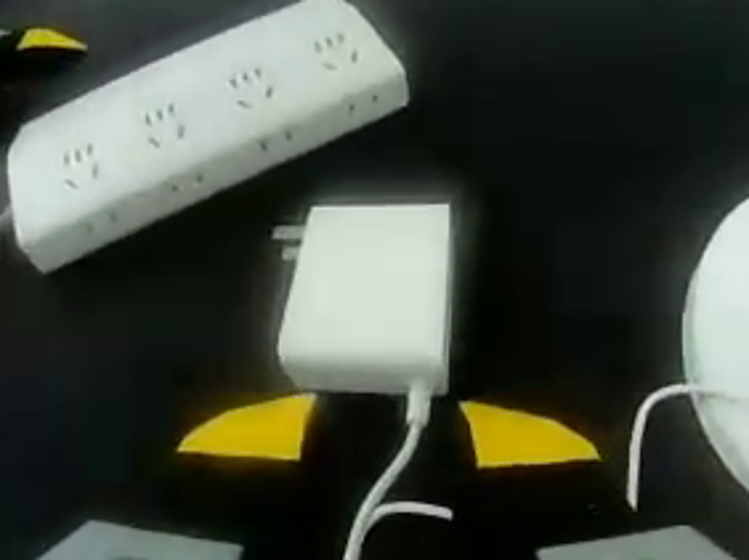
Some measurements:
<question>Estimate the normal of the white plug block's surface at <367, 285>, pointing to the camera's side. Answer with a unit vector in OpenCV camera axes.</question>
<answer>[-0.13, -0.55, -0.82]</answer>
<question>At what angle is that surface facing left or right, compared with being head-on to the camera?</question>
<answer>10 degrees left</answer>
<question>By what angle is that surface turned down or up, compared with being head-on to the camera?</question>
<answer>33 degrees up</answer>
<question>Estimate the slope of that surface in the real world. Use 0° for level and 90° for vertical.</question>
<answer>0 degrees</answer>
